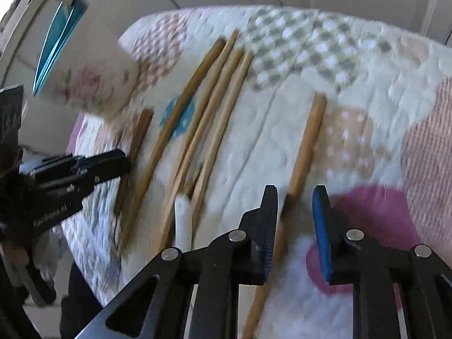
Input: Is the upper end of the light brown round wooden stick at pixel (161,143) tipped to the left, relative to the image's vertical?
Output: No.
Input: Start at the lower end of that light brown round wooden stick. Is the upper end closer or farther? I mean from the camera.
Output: Closer.
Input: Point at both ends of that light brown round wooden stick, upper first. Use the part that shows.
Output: (223,39) and (120,256)
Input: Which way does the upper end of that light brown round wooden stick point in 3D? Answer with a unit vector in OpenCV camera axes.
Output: x=0.46, y=-0.88, z=-0.11
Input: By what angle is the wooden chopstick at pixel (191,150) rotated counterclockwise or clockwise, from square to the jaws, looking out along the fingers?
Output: Clockwise by 24 degrees.
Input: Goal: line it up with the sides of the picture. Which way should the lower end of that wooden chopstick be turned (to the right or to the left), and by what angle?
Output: Turn it to the right by 23 degrees.
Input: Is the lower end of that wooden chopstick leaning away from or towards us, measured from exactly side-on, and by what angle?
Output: Away from us by 2 degrees.
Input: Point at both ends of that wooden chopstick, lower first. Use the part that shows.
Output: (154,255) and (243,50)
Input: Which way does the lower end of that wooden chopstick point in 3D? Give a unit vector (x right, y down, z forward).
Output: x=-0.40, y=0.92, z=0.04
